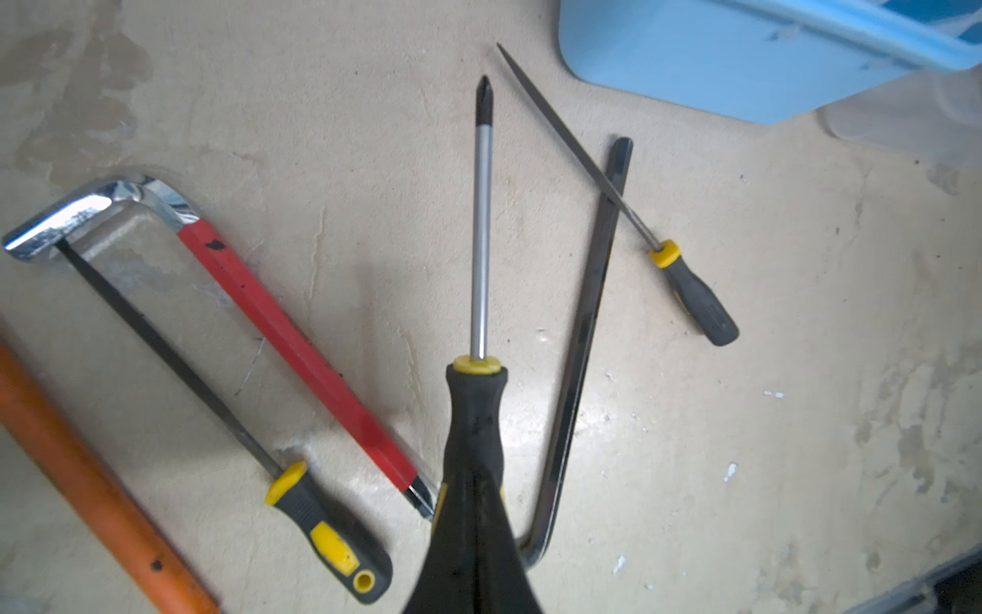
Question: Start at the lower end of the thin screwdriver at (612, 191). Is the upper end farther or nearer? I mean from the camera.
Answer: Nearer

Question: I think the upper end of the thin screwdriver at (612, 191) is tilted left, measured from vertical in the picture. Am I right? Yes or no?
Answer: Yes

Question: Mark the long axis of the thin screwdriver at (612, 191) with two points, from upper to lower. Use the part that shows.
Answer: (495, 48) and (733, 341)

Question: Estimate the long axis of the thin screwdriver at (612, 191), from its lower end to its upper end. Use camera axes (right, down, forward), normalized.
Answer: [-0.69, -0.70, -0.20]

